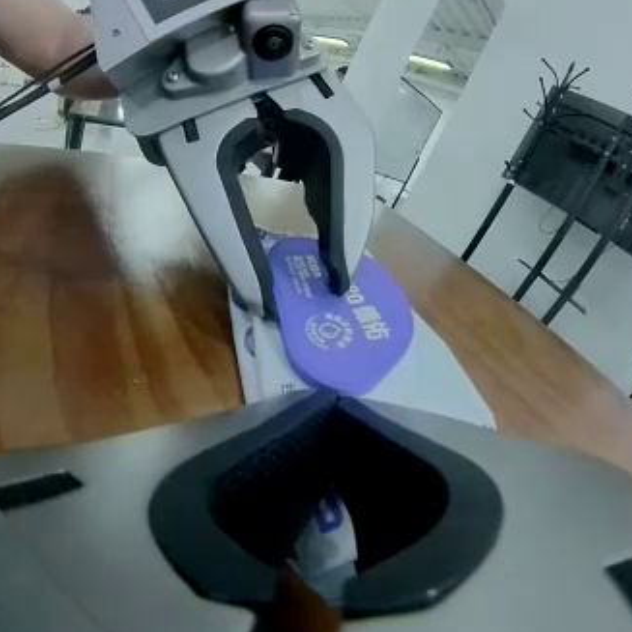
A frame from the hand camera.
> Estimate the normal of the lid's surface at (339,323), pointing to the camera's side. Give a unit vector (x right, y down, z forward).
x=0.18, y=-0.57, z=-0.80
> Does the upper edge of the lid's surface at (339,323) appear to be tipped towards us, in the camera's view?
No
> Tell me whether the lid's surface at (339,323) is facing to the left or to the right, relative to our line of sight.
Right
